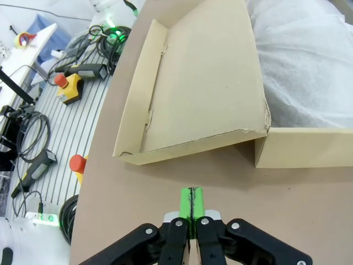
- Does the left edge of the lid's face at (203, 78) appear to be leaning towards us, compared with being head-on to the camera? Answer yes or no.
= No
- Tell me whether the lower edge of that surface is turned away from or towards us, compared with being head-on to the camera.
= Towards
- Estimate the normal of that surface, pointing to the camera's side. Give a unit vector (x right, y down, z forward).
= [-0.79, -0.31, -0.53]
